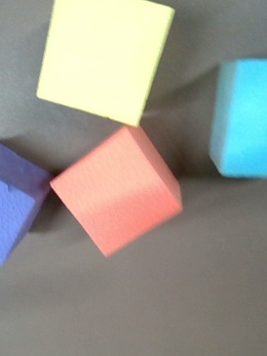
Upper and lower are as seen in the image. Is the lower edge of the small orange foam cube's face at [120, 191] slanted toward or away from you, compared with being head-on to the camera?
away from me

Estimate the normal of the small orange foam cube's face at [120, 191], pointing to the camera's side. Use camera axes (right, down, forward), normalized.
[-0.08, 0.24, -0.97]

